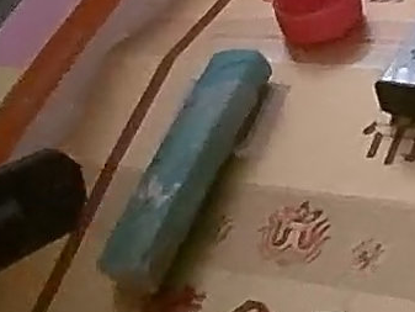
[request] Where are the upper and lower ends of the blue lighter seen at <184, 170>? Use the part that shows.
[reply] <254, 48> and <119, 294>
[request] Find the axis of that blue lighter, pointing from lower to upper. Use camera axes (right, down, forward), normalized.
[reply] x=0.45, y=-0.80, z=0.40
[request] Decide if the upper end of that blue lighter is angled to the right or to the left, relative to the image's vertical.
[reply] right
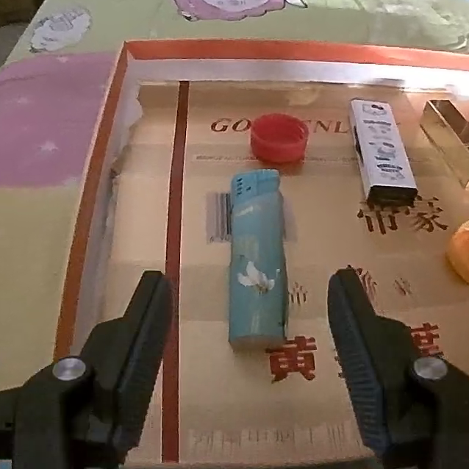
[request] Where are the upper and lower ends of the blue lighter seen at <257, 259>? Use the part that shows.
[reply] <257, 169> and <257, 349>
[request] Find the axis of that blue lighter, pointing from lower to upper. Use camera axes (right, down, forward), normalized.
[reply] x=0.03, y=-0.86, z=0.51
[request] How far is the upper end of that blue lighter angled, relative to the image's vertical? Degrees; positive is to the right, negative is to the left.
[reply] 0
